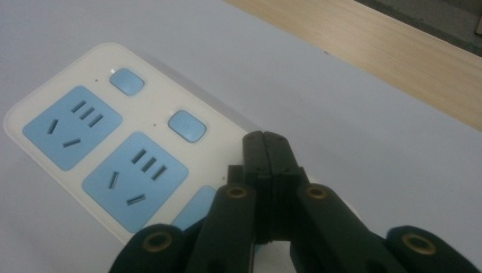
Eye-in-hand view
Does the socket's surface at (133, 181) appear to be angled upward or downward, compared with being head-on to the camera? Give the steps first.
Normal (right, down, forward): x=0.04, y=-0.41, z=-0.91
Result: Upward
